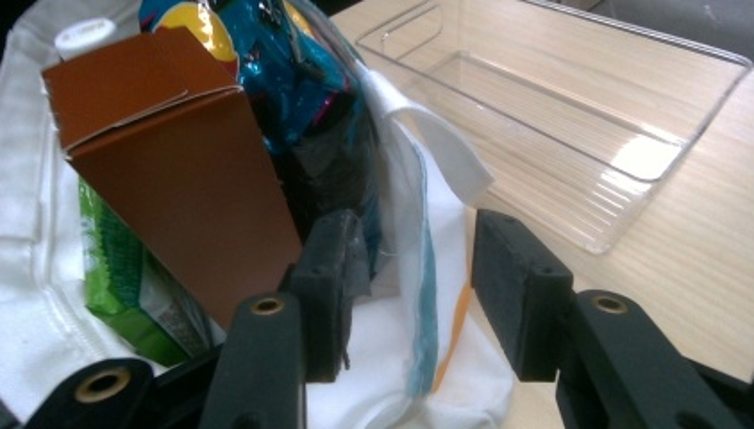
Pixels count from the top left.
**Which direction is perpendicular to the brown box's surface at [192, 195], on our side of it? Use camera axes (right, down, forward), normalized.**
(0.57, 0.58, -0.57)

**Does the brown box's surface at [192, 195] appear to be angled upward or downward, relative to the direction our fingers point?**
down

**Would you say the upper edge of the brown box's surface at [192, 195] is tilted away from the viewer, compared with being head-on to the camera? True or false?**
false

